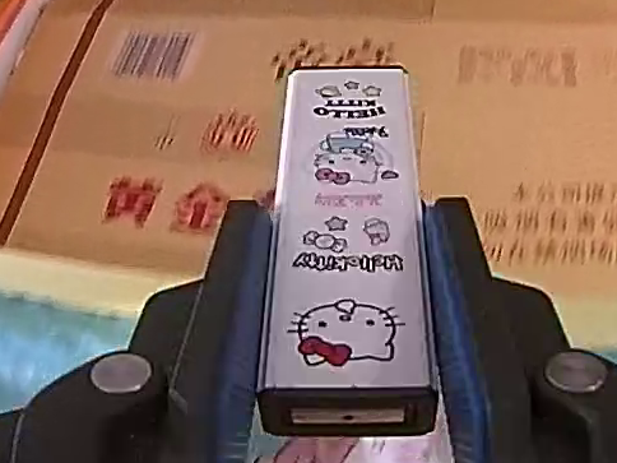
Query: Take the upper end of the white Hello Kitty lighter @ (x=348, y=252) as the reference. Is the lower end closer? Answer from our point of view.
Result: Yep.
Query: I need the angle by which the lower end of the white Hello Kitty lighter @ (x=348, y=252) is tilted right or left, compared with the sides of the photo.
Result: 1° right.
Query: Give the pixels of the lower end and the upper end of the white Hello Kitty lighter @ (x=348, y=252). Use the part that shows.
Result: (x=350, y=436) and (x=346, y=67)
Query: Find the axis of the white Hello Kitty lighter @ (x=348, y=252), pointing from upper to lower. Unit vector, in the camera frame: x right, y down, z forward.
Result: (-0.03, 0.74, -0.67)
